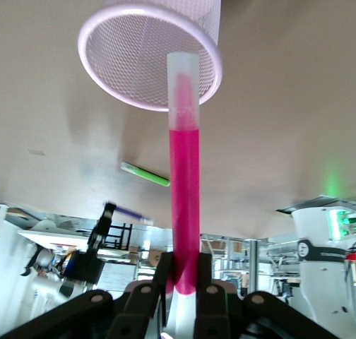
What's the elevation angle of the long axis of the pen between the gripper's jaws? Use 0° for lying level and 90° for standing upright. 52°.
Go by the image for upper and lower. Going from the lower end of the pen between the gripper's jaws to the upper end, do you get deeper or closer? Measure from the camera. Closer.
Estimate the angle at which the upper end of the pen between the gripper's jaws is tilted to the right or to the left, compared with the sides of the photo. 2° to the left.
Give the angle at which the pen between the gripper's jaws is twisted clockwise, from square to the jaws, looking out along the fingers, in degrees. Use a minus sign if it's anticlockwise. 0
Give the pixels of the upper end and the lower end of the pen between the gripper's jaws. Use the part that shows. <181, 51> and <188, 295>
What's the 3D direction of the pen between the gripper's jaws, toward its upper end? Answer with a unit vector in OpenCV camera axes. x=-0.03, y=-0.97, z=-0.25
